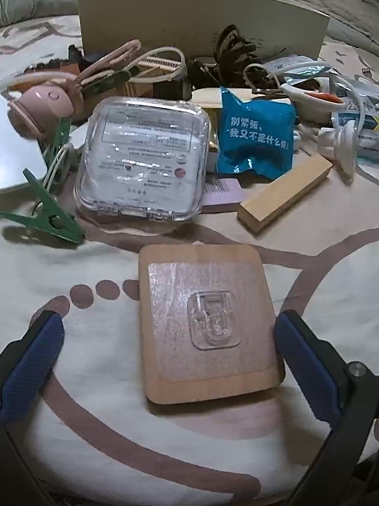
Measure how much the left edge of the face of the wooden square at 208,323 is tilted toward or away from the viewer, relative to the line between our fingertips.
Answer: Toward by 4°
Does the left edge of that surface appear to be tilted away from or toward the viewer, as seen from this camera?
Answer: Toward
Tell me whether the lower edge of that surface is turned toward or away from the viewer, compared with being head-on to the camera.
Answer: Toward
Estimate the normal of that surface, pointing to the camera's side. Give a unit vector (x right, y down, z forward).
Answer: [0.15, -0.48, -0.86]
